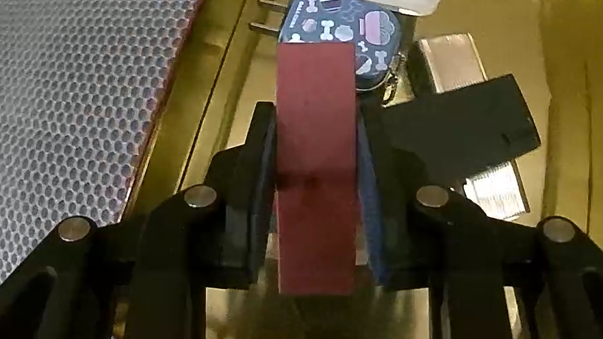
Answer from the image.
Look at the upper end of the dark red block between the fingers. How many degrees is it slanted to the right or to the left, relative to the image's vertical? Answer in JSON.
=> {"direction": "left", "degrees": 2}
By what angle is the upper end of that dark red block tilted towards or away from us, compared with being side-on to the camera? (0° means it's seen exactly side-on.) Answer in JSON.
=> {"direction": "towards", "degrees": 7}
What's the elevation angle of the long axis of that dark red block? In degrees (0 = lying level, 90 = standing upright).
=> 20 degrees
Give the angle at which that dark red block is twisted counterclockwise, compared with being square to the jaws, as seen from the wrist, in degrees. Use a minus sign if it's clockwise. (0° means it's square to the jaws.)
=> 2
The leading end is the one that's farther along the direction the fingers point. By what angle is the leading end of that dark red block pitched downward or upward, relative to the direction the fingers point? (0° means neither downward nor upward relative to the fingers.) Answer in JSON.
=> {"direction": "up", "degrees": 58}
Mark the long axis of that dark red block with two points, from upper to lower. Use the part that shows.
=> [313, 42] and [320, 295]
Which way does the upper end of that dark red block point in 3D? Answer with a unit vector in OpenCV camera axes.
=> [-0.02, -0.99, -0.12]
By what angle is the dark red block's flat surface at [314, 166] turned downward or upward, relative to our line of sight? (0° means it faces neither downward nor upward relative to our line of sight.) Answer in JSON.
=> {"direction": "down", "degrees": 6}
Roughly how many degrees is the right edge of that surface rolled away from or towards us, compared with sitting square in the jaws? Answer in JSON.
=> {"direction": "none", "degrees": 0}
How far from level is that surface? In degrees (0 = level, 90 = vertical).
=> 20 degrees
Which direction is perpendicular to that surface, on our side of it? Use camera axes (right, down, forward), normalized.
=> [-0.02, 0.12, -0.99]
